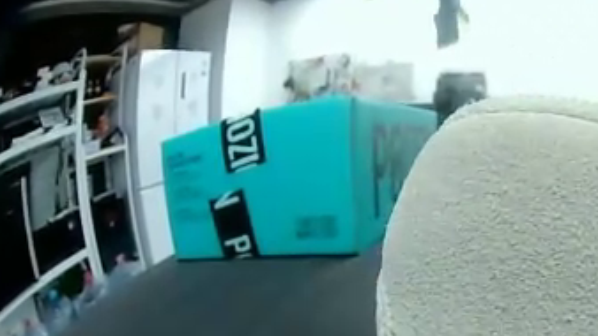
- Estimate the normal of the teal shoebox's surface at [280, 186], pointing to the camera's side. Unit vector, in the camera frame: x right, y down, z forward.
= (-0.50, 0.12, -0.86)
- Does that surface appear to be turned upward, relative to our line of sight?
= No.
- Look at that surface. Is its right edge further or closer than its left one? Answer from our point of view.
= Closer.
